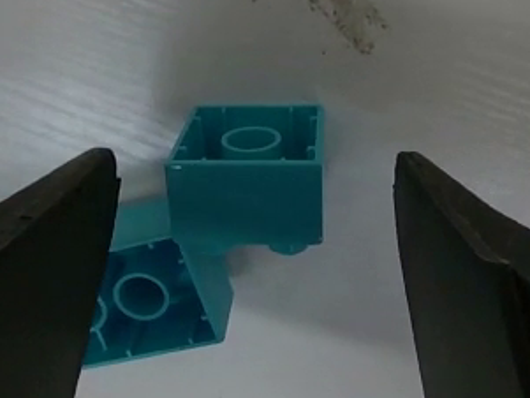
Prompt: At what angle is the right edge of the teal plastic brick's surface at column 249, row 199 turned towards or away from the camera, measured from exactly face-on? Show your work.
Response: Normal (right, down, forward): [-0.09, 0.45, -0.89]
Result: 7° towards the camera

